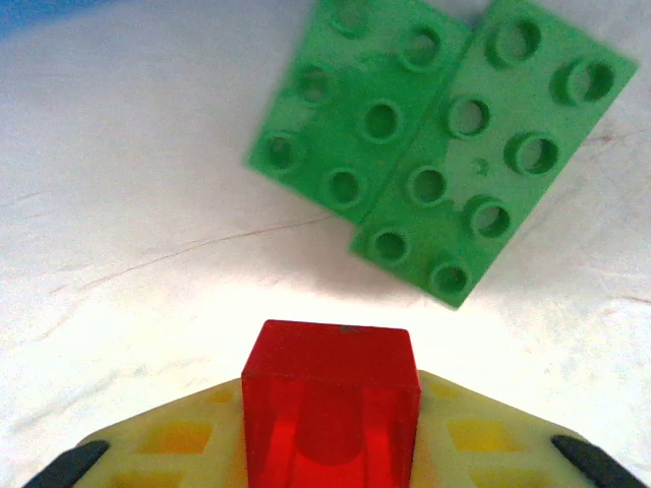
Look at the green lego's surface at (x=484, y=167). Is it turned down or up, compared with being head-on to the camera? Down
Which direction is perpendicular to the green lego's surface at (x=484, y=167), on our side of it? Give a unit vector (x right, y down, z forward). (-0.10, 0.31, -0.94)
